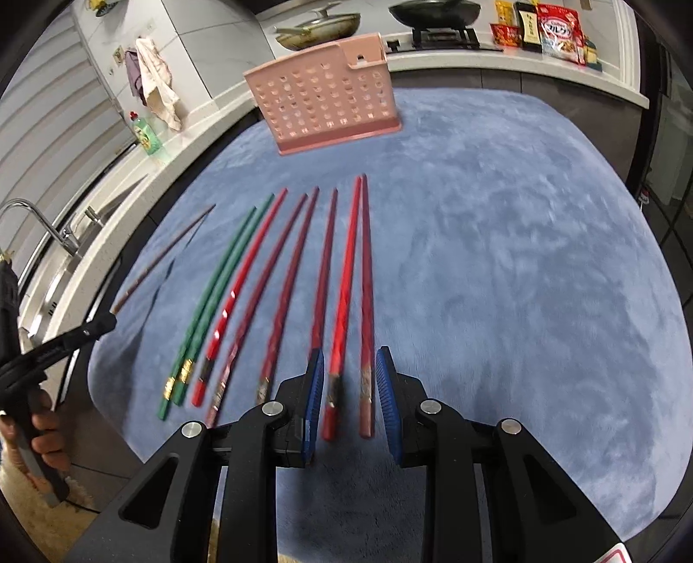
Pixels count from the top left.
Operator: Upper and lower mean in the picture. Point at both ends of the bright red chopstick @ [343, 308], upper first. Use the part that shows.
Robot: [358, 176] and [328, 440]
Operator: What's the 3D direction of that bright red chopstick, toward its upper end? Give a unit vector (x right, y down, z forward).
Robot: x=0.09, y=-0.81, z=0.58
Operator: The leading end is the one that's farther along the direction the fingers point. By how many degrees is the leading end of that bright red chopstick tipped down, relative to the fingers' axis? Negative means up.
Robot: -42
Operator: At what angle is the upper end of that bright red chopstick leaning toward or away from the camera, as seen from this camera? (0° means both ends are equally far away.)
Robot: away by 39 degrees
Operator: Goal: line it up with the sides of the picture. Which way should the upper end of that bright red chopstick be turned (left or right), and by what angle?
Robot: turn it left by 7 degrees
